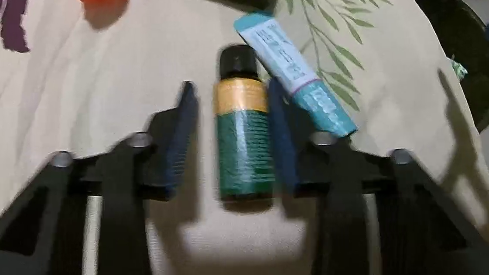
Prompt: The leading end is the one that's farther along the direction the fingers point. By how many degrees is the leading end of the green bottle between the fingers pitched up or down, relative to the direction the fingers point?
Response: up by 35°

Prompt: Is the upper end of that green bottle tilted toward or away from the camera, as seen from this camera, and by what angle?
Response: away by 19°

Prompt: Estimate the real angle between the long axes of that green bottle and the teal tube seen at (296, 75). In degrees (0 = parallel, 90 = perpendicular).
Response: 25°

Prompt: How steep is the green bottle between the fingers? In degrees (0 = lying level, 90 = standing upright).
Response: 2°

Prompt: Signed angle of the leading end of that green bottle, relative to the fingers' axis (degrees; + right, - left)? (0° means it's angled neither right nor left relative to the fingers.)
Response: -3

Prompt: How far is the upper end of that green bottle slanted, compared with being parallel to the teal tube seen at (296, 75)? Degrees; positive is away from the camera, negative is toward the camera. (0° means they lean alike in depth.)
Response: -7

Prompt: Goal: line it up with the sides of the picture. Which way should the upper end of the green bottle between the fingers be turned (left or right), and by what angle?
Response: turn it right by 4°

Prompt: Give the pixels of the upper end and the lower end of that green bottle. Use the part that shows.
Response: (236, 44) and (247, 211)

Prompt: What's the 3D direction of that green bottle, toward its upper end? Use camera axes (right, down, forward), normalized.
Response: x=-0.07, y=-0.96, z=0.26

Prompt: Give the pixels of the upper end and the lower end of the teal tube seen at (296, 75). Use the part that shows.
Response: (245, 13) and (346, 138)

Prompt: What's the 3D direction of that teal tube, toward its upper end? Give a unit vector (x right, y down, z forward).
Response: x=-0.45, y=-0.81, z=0.38

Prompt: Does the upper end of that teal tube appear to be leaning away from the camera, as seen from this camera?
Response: yep

